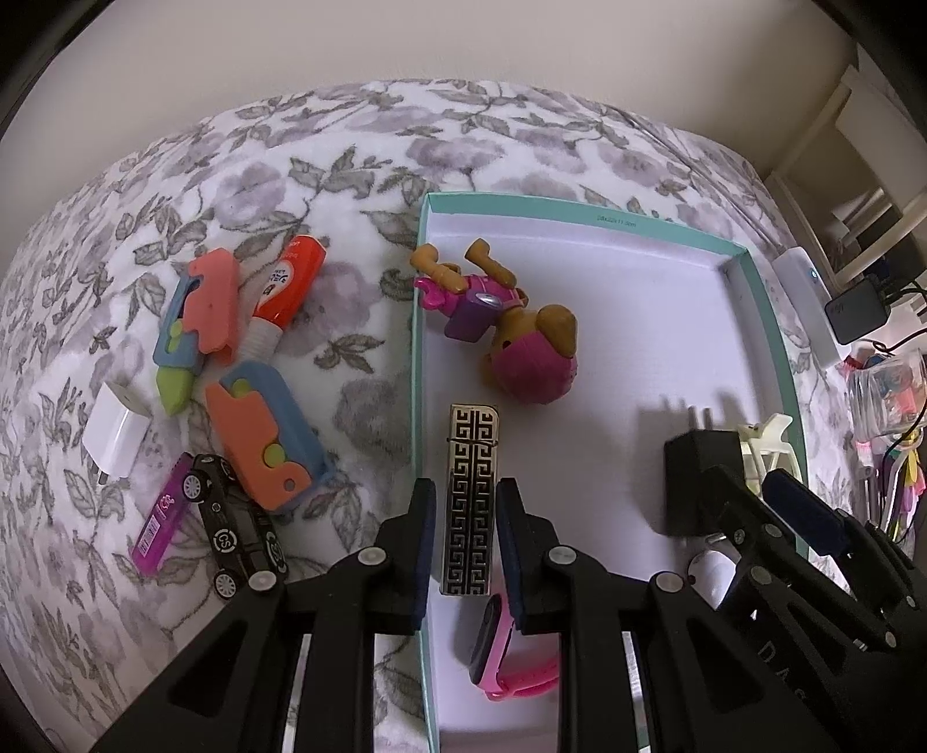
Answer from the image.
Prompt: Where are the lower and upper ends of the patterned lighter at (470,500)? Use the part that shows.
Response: (467,596) and (473,405)

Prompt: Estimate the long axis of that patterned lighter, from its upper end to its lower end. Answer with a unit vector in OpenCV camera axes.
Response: x=-0.03, y=0.94, z=-0.33

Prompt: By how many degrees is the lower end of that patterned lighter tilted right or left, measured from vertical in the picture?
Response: Left by 2°

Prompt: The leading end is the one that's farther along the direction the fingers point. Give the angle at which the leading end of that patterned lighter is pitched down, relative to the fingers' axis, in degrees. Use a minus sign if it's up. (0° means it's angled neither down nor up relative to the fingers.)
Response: -59

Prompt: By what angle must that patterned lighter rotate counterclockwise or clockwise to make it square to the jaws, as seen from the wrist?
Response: Turn it counterclockwise by 2°

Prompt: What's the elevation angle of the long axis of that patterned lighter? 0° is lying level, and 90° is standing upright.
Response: 0°

